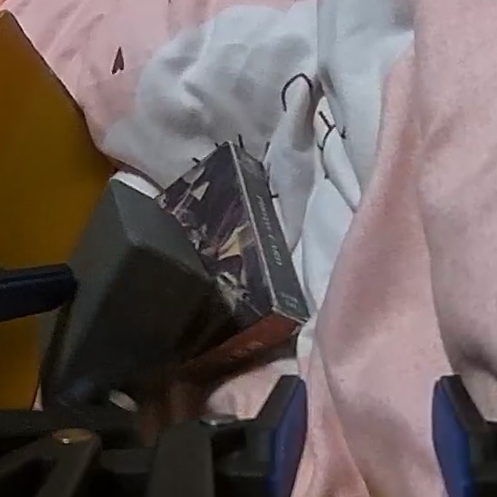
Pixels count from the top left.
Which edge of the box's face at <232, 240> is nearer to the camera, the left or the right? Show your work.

Normal (right, down, forward): [-0.61, -0.35, -0.71]
Result: The right edge

